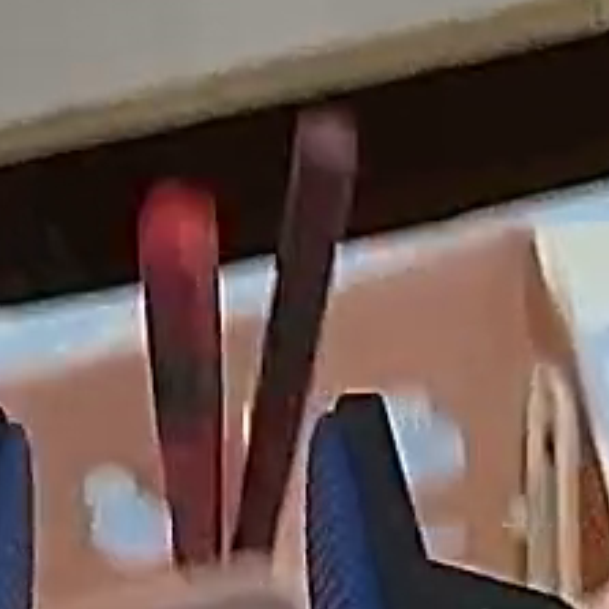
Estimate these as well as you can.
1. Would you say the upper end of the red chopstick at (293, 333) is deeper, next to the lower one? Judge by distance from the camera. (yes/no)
No.
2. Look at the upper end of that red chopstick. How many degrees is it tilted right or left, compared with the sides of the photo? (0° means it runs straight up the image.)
Right by 11°.
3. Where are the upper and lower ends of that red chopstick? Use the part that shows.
(335, 109) and (248, 557)
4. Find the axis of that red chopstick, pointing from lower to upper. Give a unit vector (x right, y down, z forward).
x=0.14, y=-0.73, z=-0.67
